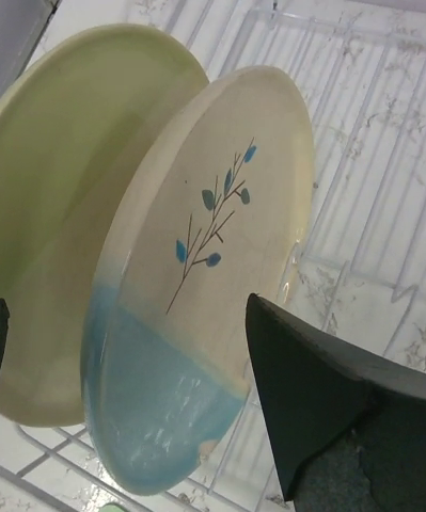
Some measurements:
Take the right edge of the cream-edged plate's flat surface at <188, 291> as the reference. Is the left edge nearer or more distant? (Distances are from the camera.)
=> nearer
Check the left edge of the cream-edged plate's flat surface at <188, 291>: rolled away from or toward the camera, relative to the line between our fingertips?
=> toward the camera
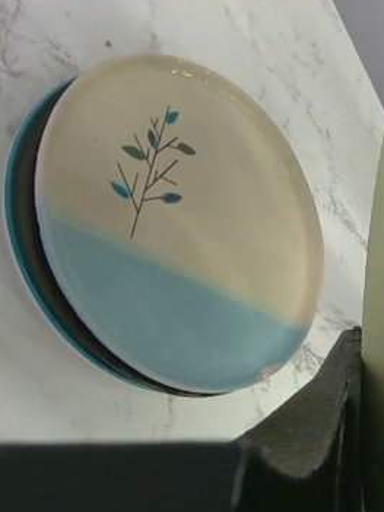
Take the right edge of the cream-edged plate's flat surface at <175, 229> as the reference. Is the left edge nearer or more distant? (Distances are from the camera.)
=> nearer
